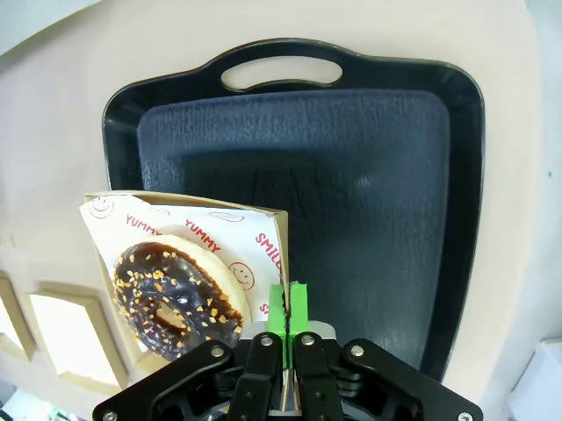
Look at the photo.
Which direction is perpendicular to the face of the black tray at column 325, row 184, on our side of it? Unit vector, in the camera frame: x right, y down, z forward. (-0.12, 0.27, -0.95)
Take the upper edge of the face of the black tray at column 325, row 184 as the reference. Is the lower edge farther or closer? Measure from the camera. Farther
